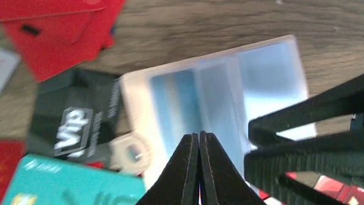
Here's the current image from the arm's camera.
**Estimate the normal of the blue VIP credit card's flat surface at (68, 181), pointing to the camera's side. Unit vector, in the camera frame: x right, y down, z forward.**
[0.28, 0.10, -0.96]

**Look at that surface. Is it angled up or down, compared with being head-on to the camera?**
down

